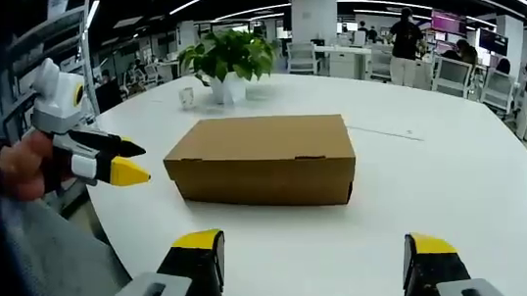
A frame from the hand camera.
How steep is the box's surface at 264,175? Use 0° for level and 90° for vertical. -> 89°.
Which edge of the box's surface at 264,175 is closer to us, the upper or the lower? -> The upper edge.
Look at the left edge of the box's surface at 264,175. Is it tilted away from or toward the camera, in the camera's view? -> Away from the camera.
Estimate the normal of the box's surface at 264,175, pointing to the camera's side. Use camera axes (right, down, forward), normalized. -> (-0.18, 0.53, -0.83)
